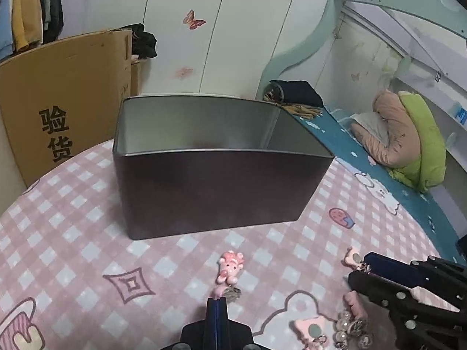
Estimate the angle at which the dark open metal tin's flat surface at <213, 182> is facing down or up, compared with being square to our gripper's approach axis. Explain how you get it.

Normal (right, down, forward): x=0.31, y=0.62, z=-0.72
Fingers: x=-0.08, y=0.05, z=1.00
Result: 43° down

